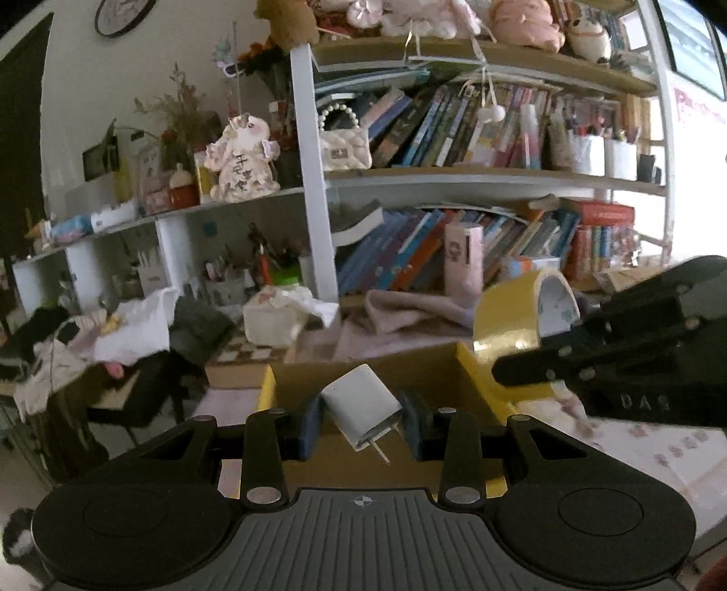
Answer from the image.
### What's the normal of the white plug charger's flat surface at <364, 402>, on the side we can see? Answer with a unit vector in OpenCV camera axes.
(-0.11, -0.65, -0.75)

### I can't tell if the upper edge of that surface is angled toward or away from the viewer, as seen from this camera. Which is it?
Away from the viewer

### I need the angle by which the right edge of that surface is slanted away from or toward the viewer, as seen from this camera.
Toward the viewer by 7°

